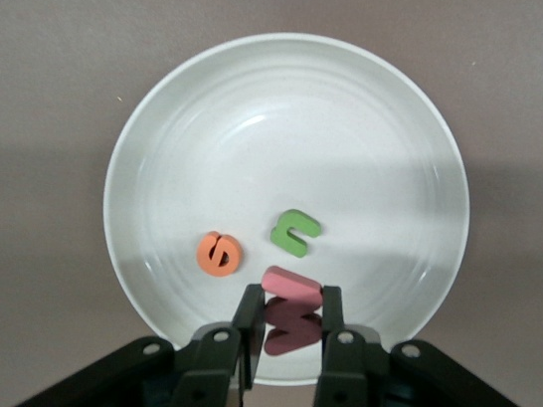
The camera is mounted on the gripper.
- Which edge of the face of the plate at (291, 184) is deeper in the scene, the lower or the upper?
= The lower edge
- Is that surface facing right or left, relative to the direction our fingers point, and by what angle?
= 2° right
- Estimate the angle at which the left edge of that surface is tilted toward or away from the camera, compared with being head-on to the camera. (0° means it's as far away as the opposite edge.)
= 2° away from the camera
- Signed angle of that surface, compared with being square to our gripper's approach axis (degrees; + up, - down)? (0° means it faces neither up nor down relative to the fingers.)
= -3
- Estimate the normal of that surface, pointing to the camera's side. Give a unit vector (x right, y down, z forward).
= x=-0.08, y=0.25, z=-0.96
